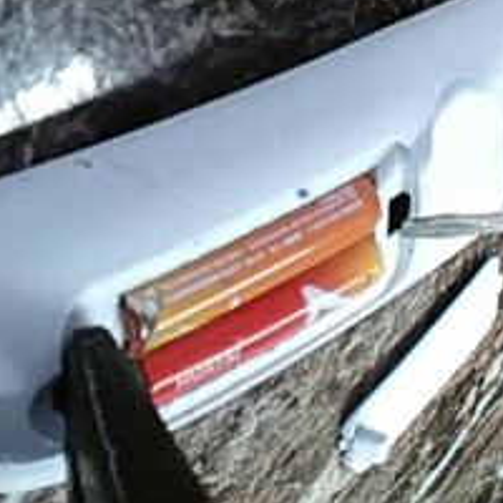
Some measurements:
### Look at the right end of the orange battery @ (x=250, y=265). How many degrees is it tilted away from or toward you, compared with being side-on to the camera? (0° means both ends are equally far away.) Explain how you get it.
Ends: right (x=378, y=193); left (x=118, y=330)
Axis, left to right (right, down, forward): [0.75, -0.38, 0.55]
Result: 34° away.

